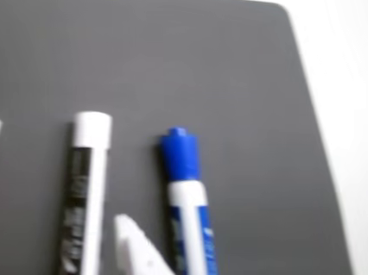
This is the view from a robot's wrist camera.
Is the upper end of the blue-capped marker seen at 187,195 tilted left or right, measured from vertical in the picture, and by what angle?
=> 9° left
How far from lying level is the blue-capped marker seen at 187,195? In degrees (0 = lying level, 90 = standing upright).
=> 1°
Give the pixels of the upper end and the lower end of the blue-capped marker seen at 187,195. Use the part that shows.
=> 176,127 and 200,274
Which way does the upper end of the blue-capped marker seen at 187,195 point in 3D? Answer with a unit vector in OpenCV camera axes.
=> x=-0.14, y=-0.97, z=0.18
